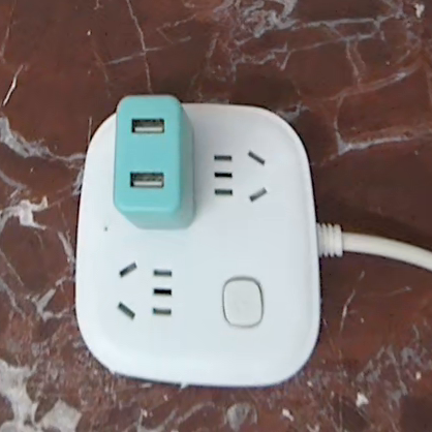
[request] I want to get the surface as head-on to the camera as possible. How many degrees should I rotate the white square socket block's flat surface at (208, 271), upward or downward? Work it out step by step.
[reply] Normal (right, down, forward): (-0.05, -0.12, -0.99)
Result: Turn it 3 deg downward
